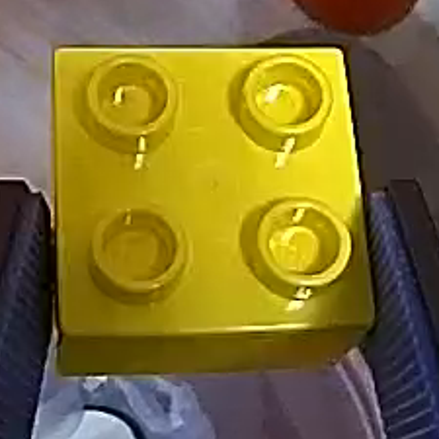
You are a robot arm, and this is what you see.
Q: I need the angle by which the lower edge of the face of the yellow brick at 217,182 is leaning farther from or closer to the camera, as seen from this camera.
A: closer to the camera by 19 degrees
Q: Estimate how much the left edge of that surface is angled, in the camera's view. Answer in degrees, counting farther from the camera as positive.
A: -7
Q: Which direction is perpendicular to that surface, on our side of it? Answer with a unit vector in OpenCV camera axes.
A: (0.12, -0.30, -0.95)
